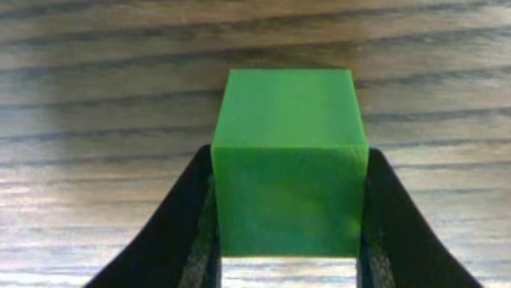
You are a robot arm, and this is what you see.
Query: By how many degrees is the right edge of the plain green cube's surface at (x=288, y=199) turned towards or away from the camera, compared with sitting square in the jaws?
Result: 1 deg away
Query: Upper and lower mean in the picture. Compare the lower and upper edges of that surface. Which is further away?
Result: lower
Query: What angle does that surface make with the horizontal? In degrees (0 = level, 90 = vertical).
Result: 6 deg
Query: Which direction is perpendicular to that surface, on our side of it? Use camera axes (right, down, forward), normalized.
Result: [-0.05, 0.51, -0.86]
